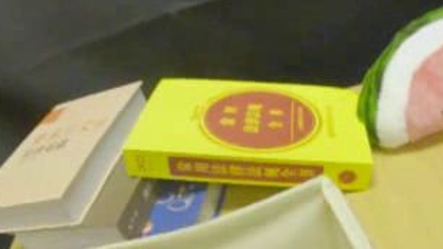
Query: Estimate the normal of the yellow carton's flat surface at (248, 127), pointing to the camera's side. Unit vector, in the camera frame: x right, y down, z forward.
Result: [-0.03, -0.79, -0.61]
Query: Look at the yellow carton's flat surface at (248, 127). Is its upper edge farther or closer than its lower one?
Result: farther
